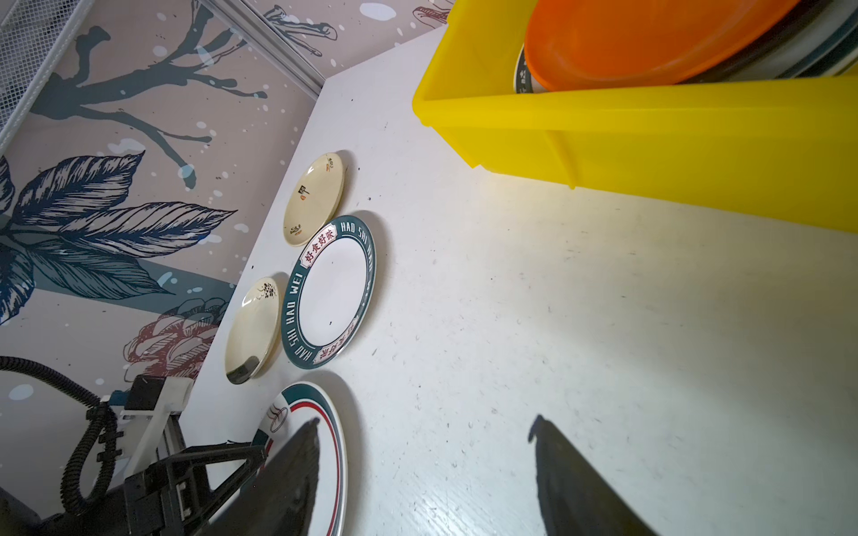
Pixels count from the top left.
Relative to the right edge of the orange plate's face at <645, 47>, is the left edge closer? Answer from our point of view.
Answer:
No.
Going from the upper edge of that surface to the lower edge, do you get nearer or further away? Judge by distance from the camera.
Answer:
Nearer.
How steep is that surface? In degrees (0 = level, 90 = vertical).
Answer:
2°.
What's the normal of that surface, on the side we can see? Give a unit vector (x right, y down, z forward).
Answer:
x=-0.59, y=-0.37, z=-0.72
